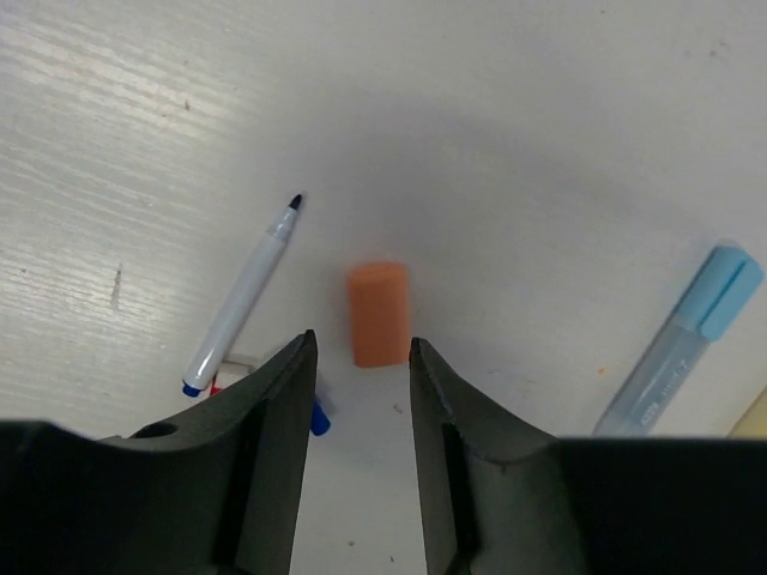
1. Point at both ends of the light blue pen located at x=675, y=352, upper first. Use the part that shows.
x=746, y=251 and x=610, y=445
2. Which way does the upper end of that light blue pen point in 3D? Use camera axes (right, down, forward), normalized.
[0.48, -0.86, -0.17]
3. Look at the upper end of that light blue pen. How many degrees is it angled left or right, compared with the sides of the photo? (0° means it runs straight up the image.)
right by 35°
